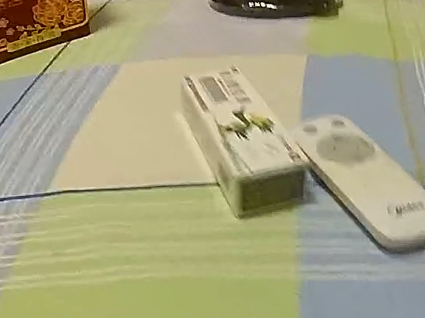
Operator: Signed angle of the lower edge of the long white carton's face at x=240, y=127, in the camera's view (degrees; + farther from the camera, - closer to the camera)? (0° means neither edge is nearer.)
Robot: -58
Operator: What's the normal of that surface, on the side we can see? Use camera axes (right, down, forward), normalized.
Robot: [-0.09, -0.82, -0.57]
